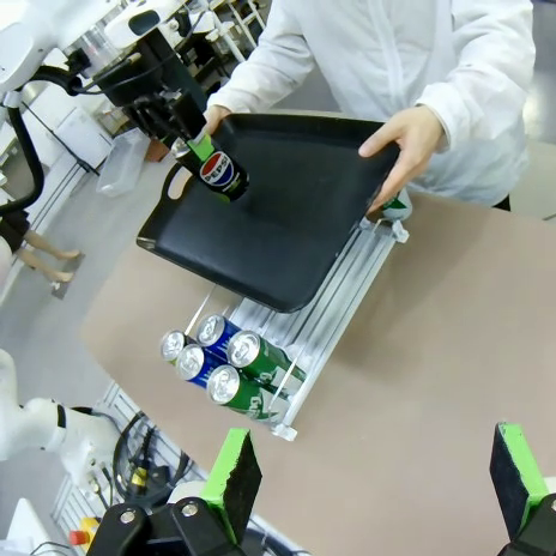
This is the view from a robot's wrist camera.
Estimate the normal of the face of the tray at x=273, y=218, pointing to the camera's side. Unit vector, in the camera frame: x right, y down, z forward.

(-0.55, -0.40, -0.74)

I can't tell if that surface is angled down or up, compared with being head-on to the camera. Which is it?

Up

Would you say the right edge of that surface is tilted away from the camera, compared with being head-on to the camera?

No

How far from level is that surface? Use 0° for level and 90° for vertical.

7°

